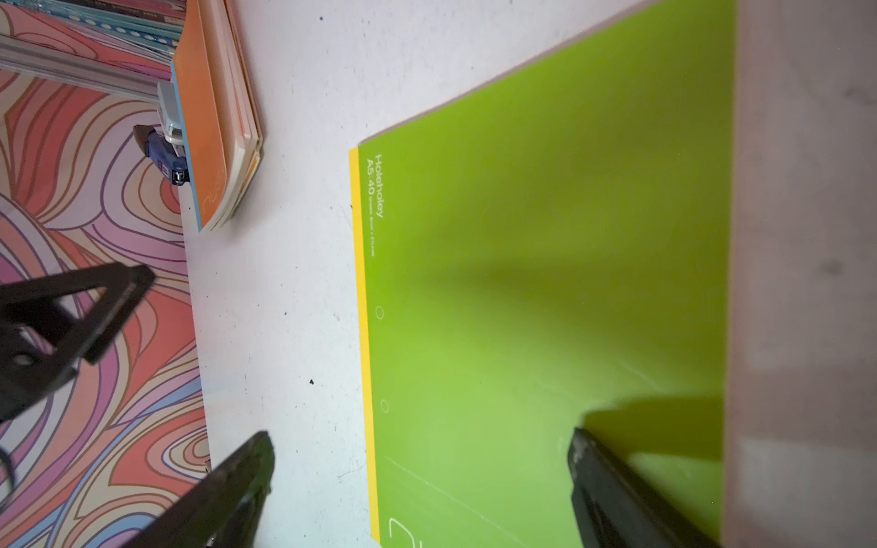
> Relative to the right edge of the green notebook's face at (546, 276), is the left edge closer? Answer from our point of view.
no
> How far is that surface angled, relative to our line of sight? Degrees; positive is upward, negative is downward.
-7
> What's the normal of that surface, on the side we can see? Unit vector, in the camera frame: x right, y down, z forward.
(-0.65, 0.10, -0.75)
